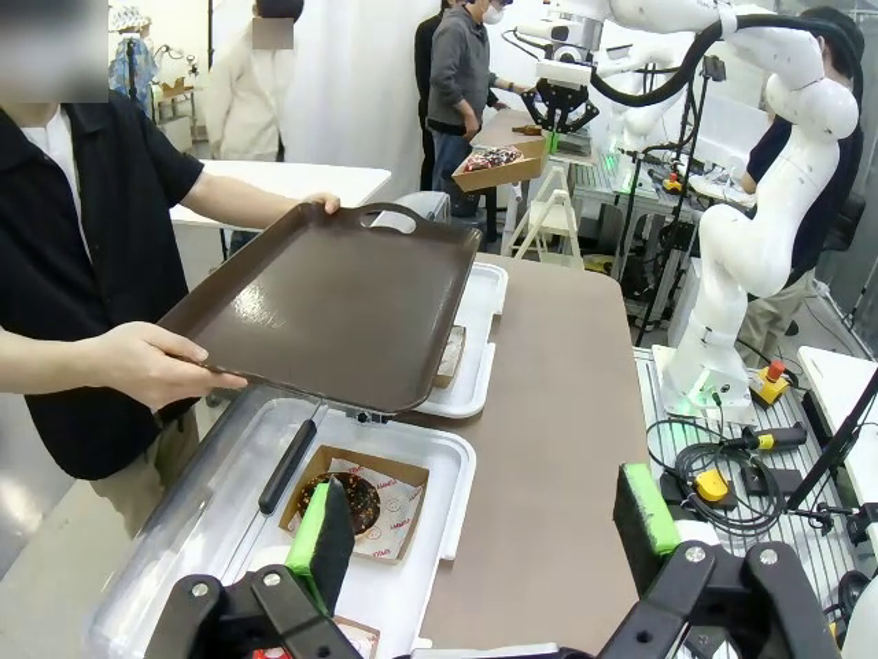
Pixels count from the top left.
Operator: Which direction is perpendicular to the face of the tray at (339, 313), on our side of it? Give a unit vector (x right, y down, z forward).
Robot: x=0.10, y=-0.78, z=-0.62
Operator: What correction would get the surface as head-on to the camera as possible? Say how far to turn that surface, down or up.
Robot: turn it down by 53 degrees
